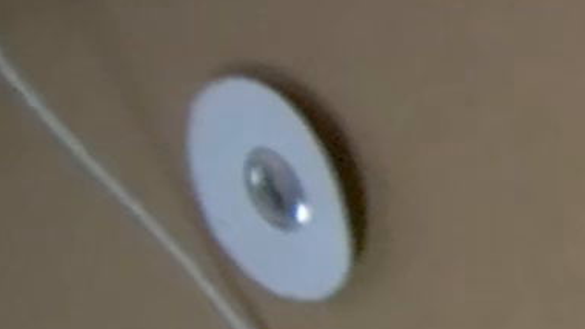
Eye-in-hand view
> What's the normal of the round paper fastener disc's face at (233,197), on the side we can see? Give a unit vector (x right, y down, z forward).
(-0.85, 0.17, -0.49)
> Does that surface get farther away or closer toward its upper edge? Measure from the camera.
closer
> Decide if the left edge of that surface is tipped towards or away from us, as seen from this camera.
away
